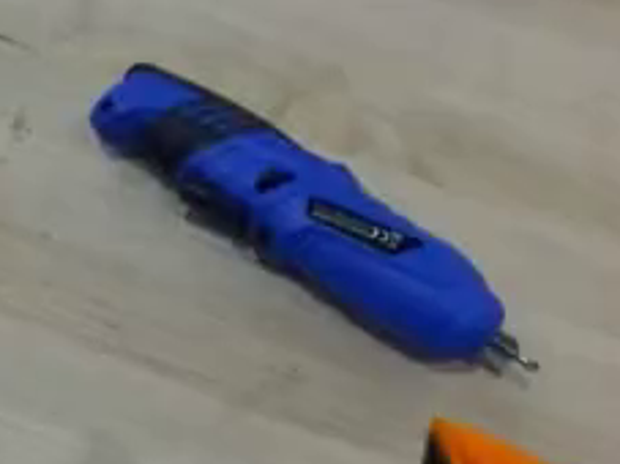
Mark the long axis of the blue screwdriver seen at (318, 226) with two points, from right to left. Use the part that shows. (532, 372) and (109, 82)
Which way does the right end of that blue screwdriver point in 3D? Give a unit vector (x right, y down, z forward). x=0.80, y=0.56, z=-0.20
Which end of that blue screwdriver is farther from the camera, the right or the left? left
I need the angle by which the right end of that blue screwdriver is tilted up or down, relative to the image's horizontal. 34° down
